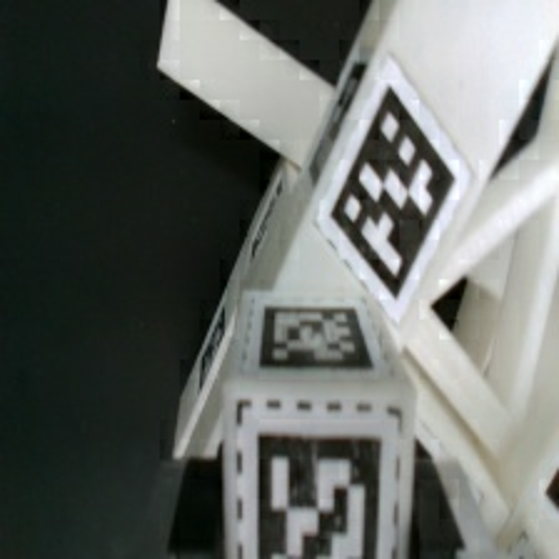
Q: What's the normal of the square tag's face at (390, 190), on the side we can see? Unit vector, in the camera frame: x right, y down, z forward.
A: (-0.04, 0.30, -0.95)
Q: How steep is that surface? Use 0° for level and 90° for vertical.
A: 3°
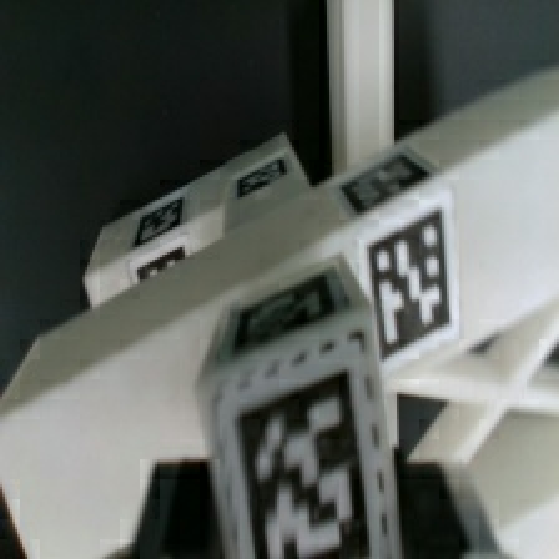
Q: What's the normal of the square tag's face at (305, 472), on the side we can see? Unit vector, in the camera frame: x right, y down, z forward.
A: (0.05, 0.03, -1.00)
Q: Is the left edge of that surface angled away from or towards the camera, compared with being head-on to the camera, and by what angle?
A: Towards by 7°
